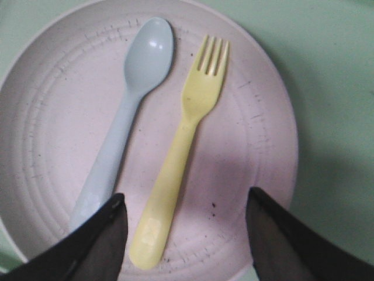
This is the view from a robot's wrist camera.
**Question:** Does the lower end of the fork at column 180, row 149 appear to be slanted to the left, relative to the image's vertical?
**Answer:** yes

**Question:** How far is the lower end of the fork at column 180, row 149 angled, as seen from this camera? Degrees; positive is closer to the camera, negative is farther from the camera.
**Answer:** 1

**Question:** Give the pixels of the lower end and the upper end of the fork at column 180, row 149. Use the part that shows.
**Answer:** column 138, row 267 and column 219, row 38

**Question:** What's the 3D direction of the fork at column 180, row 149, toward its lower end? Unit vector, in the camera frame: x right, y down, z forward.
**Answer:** (-0.33, 0.94, -0.05)

